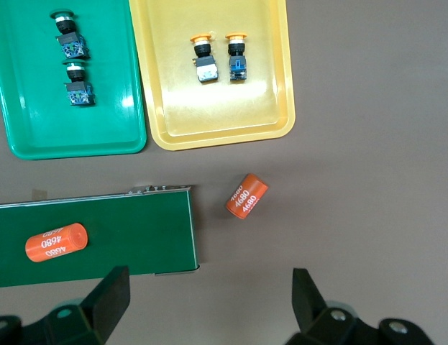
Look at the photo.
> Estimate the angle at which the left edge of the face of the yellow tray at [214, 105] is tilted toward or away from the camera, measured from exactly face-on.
2° away.
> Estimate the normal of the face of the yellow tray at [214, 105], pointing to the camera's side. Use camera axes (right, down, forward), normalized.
[0.00, 0.17, -0.99]
